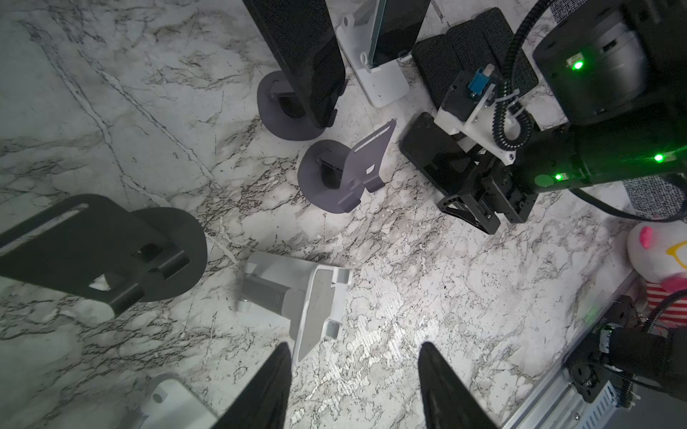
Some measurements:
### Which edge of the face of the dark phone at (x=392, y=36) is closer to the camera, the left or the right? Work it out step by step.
Normal (right, down, forward): [0.56, 0.78, -0.26]
Result: The left edge

